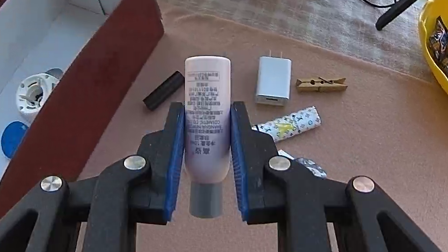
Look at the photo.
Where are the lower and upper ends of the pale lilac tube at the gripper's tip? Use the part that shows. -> [207, 218] and [205, 55]
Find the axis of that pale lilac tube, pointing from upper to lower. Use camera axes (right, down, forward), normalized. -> [0.02, 0.99, 0.12]
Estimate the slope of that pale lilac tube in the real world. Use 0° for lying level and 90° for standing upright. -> 26 degrees
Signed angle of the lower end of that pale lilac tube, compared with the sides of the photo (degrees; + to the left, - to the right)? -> -1
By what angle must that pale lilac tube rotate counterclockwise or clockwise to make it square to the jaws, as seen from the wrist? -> turn it 1 degree CW
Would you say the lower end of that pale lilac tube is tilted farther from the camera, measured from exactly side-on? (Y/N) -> Y
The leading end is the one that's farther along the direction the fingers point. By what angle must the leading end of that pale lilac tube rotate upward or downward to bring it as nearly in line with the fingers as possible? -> turn it 64 degrees down
